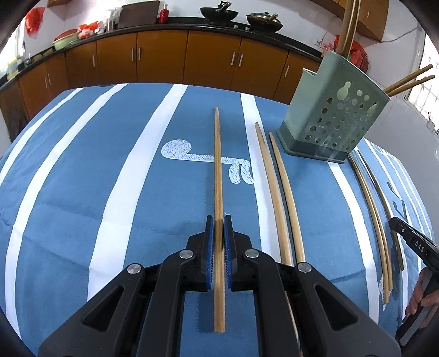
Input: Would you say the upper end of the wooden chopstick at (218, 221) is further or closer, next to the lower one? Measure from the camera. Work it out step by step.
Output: Ends: upper (216, 106); lower (220, 332)
Axis, lower to upper (right, down, forward): x=-0.02, y=-0.78, z=0.63
Result: further
